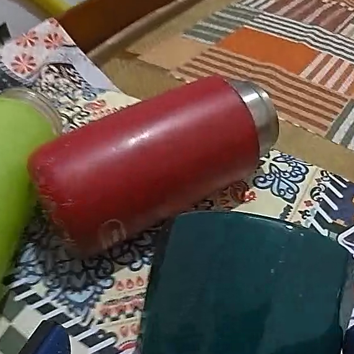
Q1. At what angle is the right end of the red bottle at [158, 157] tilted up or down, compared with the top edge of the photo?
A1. up by 27°

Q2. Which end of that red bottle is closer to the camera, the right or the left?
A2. left

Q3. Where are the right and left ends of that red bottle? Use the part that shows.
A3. [272, 101] and [46, 217]

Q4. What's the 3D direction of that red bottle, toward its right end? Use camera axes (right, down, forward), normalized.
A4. (0.84, -0.45, 0.30)

